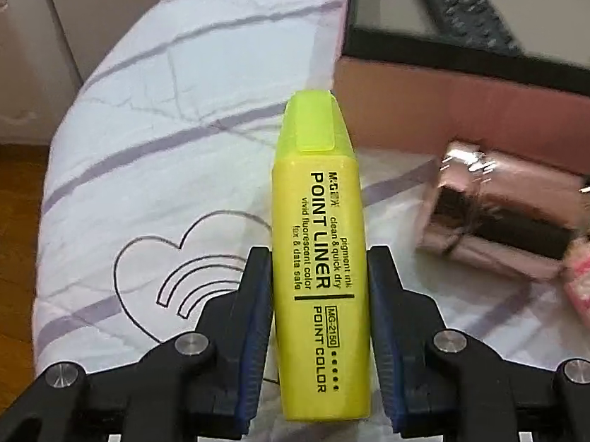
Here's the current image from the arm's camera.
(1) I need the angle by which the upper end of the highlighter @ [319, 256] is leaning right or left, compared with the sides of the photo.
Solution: Left by 2 degrees
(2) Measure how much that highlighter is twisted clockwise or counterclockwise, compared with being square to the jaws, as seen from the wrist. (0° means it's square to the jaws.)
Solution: Counterclockwise by 3 degrees
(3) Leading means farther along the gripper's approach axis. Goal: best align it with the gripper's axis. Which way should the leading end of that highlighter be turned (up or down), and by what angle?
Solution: Turn it down by 46 degrees
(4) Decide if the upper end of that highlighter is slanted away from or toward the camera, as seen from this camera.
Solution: Away from the camera
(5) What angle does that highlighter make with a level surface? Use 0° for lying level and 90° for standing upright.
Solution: 10 degrees
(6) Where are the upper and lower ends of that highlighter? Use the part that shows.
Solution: [312, 90] and [325, 420]
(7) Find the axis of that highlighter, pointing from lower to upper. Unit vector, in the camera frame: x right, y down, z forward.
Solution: [-0.02, -0.95, 0.32]
